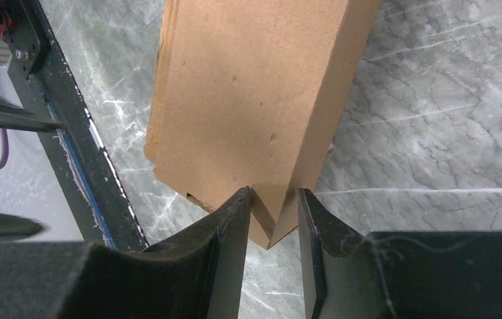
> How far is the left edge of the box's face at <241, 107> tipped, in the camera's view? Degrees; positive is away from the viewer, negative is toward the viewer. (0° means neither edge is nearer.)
37
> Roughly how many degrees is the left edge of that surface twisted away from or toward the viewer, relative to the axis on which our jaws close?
away from the viewer by 28 deg
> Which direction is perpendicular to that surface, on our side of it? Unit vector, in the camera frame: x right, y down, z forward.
x=-0.58, y=0.17, z=-0.80
